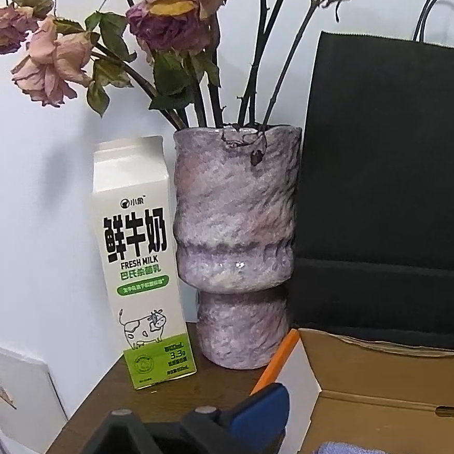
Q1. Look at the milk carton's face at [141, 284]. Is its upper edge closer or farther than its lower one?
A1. Closer

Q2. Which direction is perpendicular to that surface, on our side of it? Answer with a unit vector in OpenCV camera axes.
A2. [0.27, 0.21, -0.94]

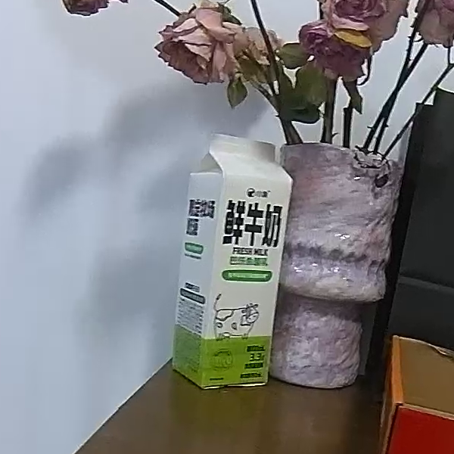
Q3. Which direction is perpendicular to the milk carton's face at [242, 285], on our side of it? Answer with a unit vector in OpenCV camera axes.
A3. [0.45, 0.07, -0.89]

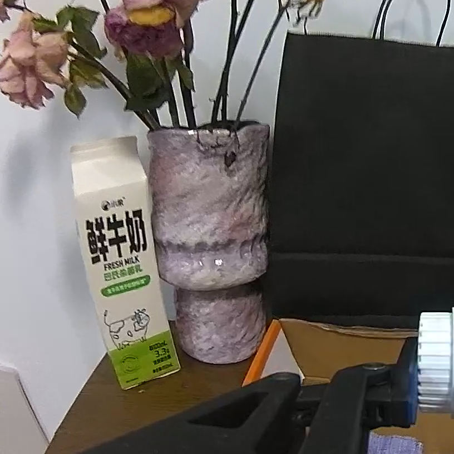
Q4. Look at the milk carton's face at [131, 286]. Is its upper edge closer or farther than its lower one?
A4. Closer

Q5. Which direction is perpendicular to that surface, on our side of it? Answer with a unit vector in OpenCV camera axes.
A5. [0.39, 0.22, -0.89]

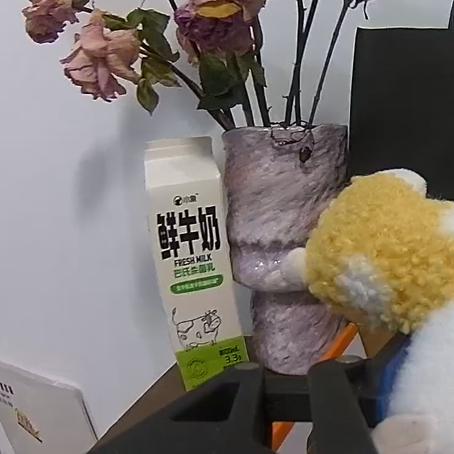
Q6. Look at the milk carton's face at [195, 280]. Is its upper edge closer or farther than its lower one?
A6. Closer

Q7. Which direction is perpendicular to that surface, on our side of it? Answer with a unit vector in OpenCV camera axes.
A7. [0.19, 0.14, -0.97]

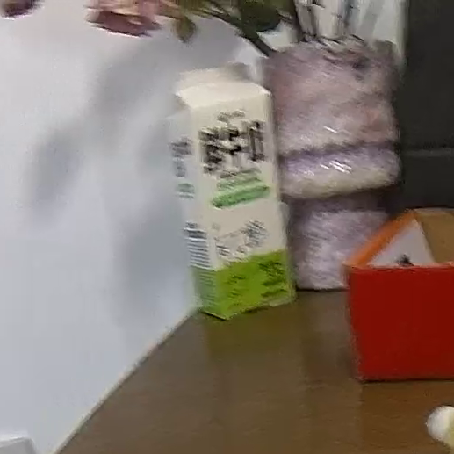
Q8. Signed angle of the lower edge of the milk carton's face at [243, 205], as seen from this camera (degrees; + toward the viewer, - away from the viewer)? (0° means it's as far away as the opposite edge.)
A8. -1

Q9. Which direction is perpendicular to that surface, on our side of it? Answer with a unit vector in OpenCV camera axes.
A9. [0.33, 0.03, -0.94]

